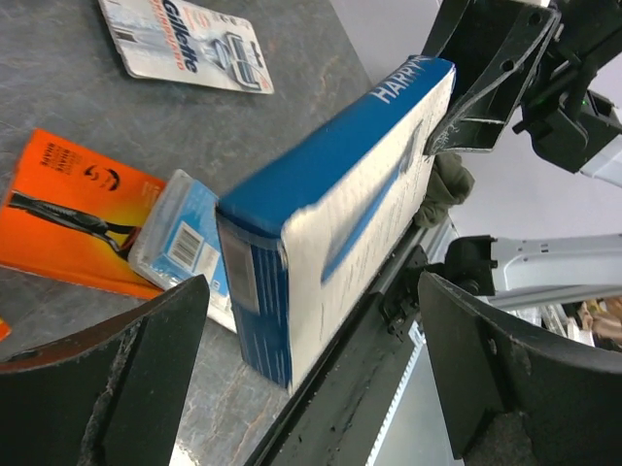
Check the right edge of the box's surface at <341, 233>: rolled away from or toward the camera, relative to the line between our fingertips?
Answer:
away from the camera
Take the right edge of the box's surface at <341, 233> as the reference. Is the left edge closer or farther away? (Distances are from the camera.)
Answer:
closer
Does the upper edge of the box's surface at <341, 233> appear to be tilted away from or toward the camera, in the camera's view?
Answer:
toward the camera
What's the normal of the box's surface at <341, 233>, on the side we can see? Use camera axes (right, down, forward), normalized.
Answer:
[0.85, 0.36, -0.40]
